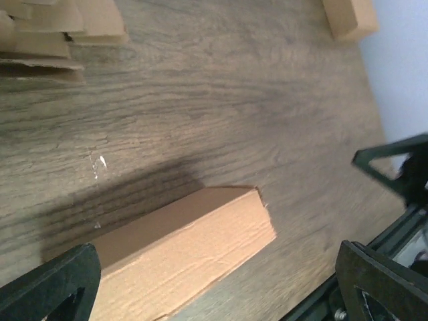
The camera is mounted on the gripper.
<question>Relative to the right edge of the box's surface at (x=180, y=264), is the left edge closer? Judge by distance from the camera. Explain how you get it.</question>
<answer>Normal (right, down, forward): x=0.52, y=-0.22, z=-0.82
Result: yes</answer>
